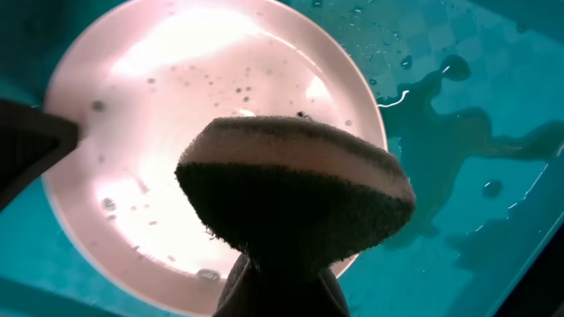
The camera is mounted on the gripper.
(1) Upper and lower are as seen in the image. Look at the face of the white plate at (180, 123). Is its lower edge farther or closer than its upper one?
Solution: farther
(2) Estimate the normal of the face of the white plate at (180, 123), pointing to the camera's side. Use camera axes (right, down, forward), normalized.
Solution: x=-0.01, y=0.27, z=-0.96
